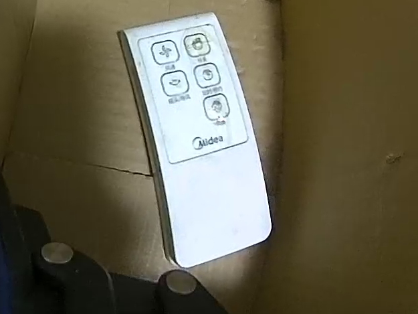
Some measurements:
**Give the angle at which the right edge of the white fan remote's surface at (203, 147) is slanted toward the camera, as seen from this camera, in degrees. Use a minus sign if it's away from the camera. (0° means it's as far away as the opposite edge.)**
-24

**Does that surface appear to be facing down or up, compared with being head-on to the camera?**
Up.

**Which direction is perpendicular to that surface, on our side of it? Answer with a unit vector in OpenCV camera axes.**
(0.41, -0.18, -0.89)

